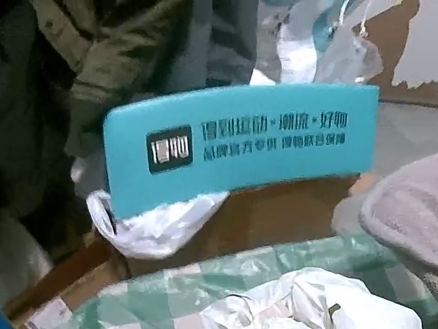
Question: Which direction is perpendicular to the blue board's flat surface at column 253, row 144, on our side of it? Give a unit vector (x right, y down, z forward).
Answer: [0.24, 0.17, -0.96]

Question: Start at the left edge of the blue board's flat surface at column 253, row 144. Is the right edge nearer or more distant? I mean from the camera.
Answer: More distant

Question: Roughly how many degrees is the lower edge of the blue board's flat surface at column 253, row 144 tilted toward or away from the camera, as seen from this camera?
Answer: Away by 8°

